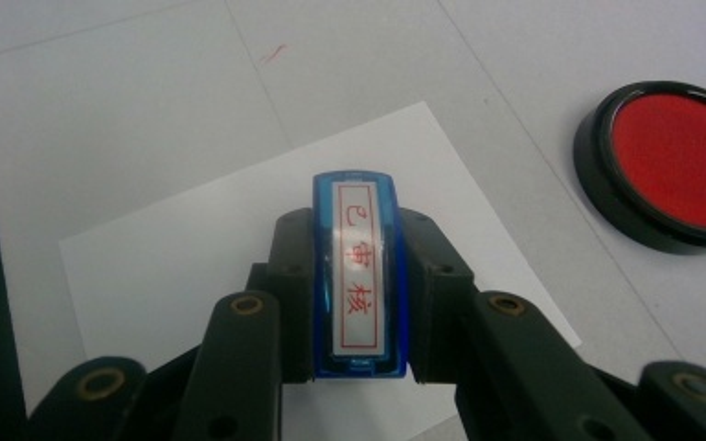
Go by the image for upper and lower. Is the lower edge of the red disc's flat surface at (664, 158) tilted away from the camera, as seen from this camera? No
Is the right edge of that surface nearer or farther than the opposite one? Farther
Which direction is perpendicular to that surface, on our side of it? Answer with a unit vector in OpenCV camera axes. [0.14, -0.35, -0.93]
